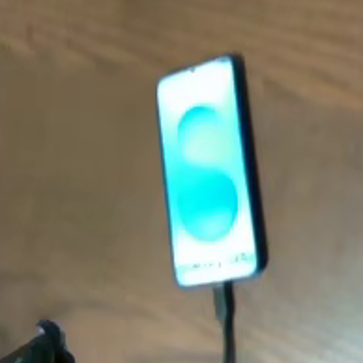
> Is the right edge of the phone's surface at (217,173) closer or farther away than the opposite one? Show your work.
Normal (right, down, forward): [-0.65, -0.06, -0.76]
Result: closer
